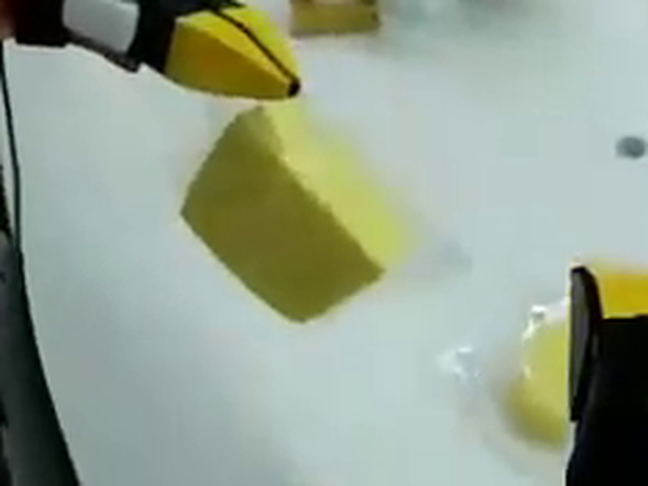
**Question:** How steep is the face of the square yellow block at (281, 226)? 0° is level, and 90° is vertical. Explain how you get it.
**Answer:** Normal (right, down, forward): x=-0.43, y=0.44, z=-0.79
Up: x=-0.07, y=-0.69, z=-0.72
Result: 73 deg

